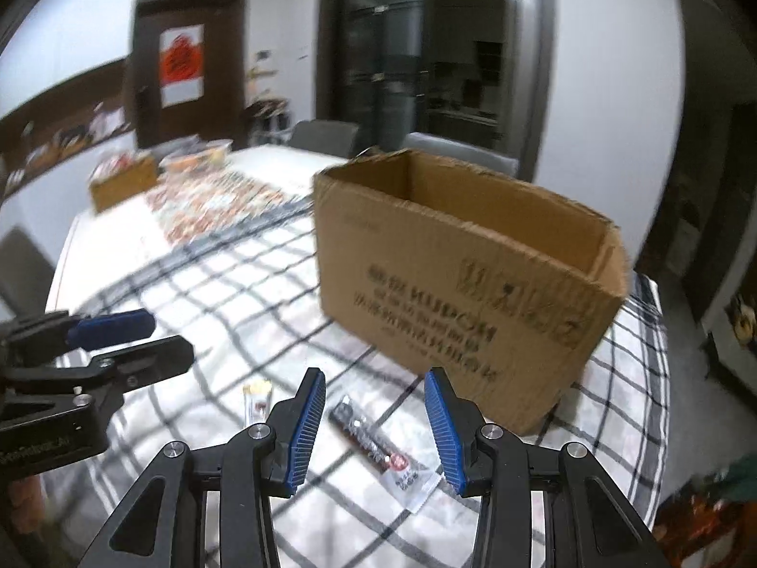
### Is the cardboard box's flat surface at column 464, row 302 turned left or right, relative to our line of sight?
Left

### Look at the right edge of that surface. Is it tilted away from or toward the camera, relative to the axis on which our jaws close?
Toward

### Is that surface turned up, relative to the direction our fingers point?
No

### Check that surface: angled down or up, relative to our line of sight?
Down

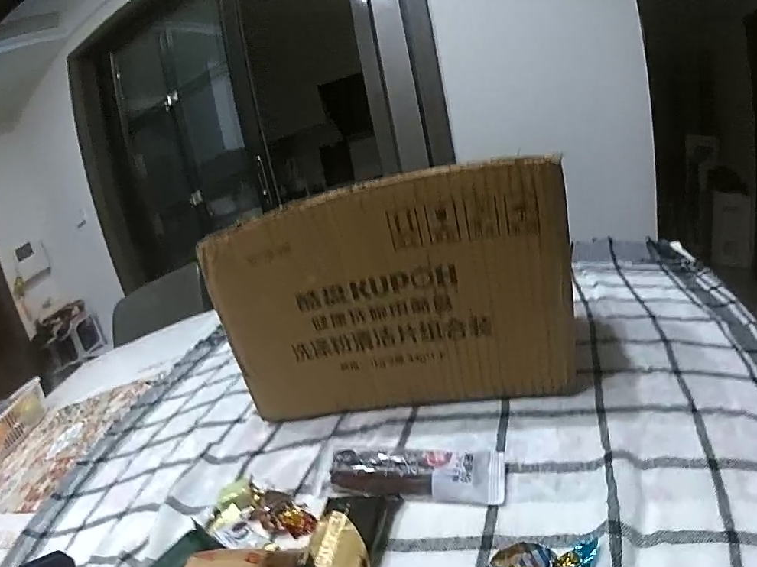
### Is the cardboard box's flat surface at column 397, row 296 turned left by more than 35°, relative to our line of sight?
No

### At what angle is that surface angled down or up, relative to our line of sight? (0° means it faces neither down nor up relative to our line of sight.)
Down by 21°

